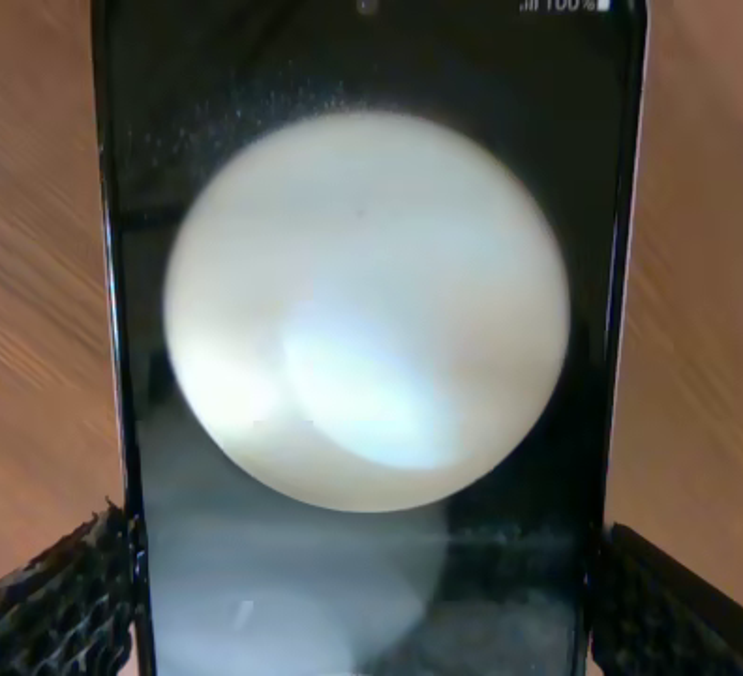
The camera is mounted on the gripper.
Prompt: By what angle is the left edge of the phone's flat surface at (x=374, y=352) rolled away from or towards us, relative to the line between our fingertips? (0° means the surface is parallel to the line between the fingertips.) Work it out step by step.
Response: Normal (right, down, forward): [-0.01, 0.17, -0.99]
Line between the fingertips: [1.00, 0.01, 0.00]
Result: 0°

